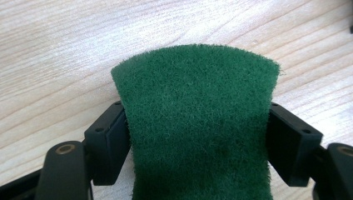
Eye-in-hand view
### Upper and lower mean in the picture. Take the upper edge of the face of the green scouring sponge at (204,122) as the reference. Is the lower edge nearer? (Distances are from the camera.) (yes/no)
no

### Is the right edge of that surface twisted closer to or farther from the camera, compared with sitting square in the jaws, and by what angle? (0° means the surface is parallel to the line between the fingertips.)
0 deg

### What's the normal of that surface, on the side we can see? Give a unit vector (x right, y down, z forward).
[-0.01, 0.08, -1.00]

